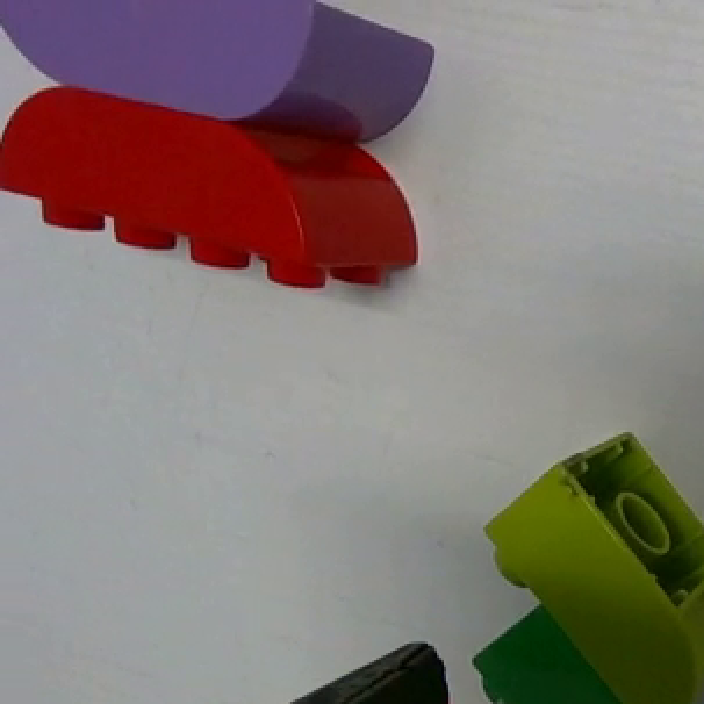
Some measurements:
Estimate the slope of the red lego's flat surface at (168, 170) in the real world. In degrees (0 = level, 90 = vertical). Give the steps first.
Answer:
Normal (right, down, forward): x=-0.57, y=0.18, z=-0.80
Up: x=-0.60, y=0.11, z=-0.79
Result: 5 deg
